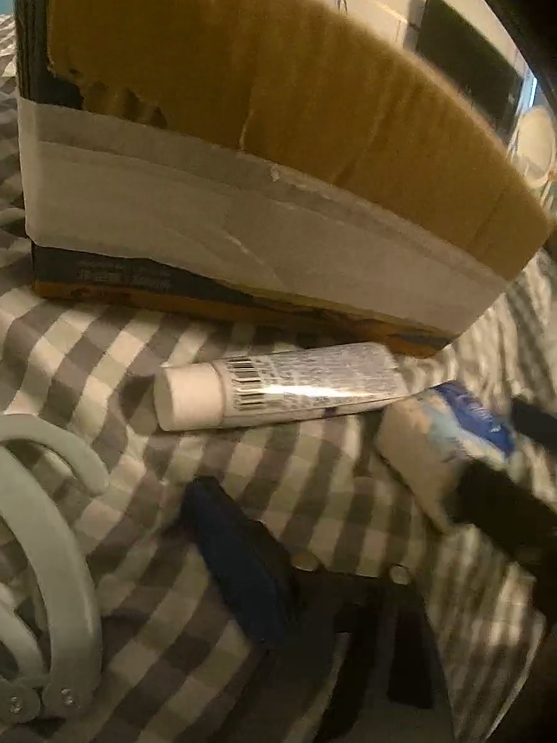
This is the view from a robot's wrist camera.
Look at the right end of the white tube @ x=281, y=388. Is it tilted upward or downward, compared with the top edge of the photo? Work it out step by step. Ends: right x=404, y=366; left x=155, y=405
Result: Upward.
